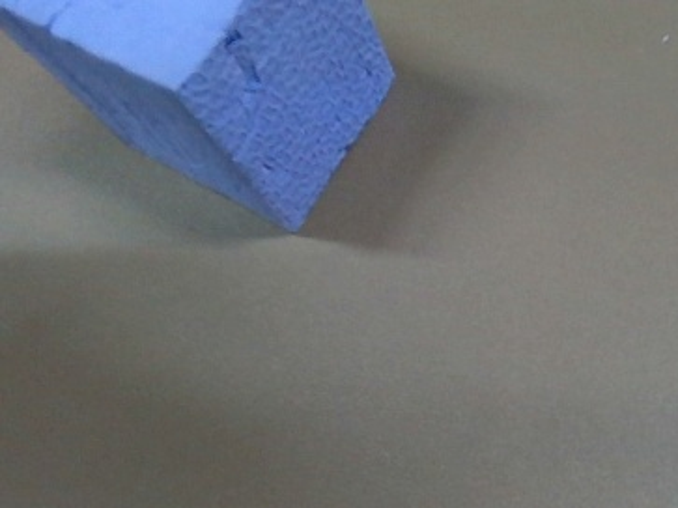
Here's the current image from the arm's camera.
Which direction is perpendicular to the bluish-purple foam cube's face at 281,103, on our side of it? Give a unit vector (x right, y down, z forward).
[0.78, 0.37, -0.50]
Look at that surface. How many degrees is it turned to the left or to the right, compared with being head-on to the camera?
51 degrees right
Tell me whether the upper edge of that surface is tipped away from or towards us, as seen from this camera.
towards
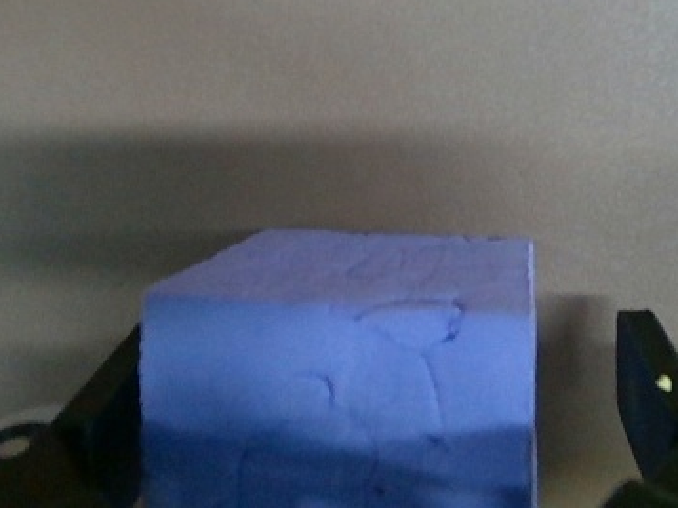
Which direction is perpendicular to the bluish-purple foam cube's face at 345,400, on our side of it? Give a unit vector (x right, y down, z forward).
[-0.24, 0.19, -0.95]
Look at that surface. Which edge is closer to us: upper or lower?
upper
